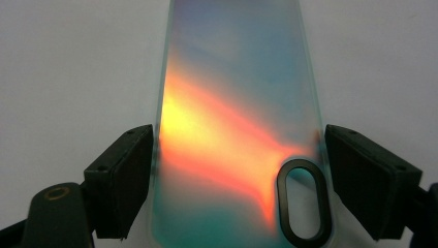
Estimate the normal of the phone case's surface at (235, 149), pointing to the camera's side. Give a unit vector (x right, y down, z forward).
(-0.07, -0.42, -0.90)

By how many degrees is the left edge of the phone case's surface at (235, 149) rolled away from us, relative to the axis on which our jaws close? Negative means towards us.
5

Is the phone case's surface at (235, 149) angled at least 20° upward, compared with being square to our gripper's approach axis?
Yes.

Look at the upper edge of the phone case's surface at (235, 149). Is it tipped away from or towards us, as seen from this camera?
Away from us.

